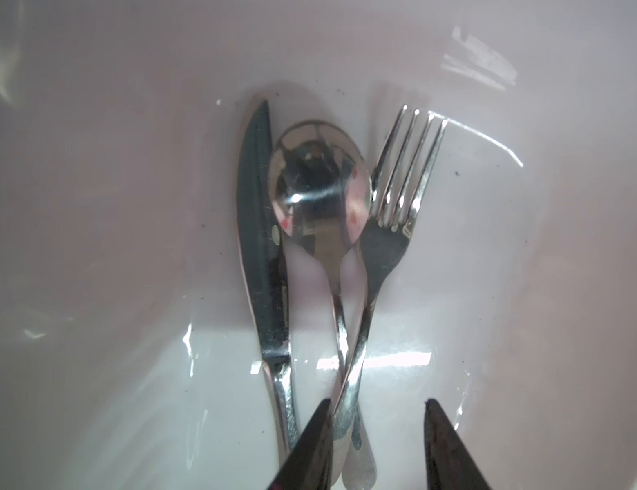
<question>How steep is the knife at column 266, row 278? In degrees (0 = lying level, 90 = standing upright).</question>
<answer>2°</answer>
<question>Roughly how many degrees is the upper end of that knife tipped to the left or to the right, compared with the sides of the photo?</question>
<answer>left by 7°</answer>
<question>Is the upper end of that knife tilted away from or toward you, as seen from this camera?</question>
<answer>toward</answer>
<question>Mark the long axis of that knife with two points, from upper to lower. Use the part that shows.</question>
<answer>column 243, row 98 and column 289, row 461</answer>
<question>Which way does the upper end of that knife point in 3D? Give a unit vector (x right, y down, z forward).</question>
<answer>[-0.06, -0.96, -0.27]</answer>
